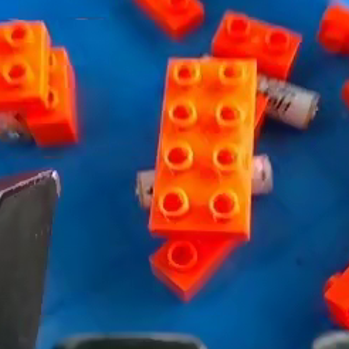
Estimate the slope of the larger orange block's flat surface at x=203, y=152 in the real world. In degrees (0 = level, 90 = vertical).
3 degrees

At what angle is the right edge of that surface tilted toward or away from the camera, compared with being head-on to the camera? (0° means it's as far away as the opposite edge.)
toward by 3 degrees

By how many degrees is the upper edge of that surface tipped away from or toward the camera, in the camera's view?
away by 27 degrees

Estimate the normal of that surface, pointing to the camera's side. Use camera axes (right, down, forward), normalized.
[-0.09, -0.42, -0.90]

